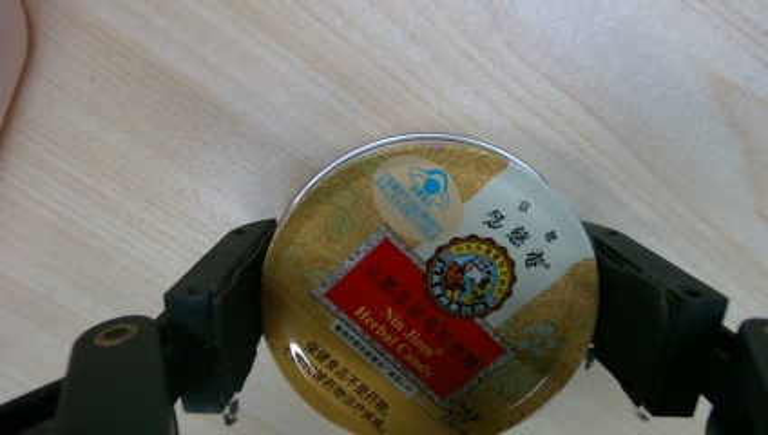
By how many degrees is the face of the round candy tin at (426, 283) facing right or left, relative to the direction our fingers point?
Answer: 2° left
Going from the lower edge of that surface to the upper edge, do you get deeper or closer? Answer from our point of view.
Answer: closer
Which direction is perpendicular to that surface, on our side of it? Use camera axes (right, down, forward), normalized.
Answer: (-0.03, 0.21, -0.98)
